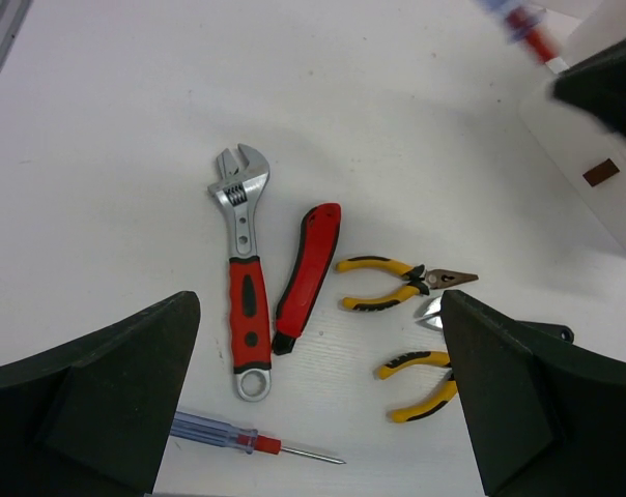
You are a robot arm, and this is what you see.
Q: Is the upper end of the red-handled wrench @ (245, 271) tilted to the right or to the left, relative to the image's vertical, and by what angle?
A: to the left by 5°
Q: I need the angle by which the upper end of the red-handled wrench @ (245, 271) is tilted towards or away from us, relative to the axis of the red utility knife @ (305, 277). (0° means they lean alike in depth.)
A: away from us by 5°
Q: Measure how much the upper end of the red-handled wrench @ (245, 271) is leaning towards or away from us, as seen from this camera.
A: away from us by 17°
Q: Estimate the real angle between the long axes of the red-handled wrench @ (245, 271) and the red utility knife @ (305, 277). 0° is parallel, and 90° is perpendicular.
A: 25°
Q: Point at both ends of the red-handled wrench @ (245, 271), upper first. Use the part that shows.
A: (234, 144) and (257, 400)
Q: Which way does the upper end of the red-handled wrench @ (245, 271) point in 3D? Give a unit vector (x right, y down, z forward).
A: x=-0.13, y=-0.95, z=0.30
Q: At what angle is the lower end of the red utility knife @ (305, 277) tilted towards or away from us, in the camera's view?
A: towards us by 13°
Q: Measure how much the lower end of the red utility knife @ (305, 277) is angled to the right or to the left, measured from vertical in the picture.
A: to the left by 18°
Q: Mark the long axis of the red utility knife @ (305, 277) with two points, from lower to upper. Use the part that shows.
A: (280, 355) and (330, 201)
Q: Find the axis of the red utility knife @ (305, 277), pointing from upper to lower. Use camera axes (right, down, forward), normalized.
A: x=-0.30, y=0.91, z=-0.29
